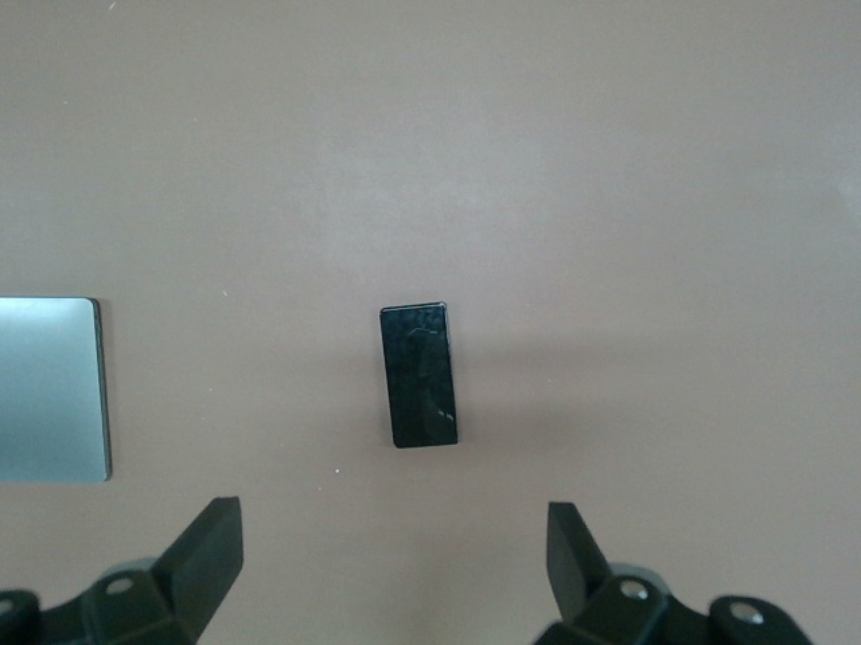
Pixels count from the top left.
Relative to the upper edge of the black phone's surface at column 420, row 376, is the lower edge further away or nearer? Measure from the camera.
further away
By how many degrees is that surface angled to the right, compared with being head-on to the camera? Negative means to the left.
-4
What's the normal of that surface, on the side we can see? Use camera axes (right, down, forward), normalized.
[-0.05, 0.10, -0.99]
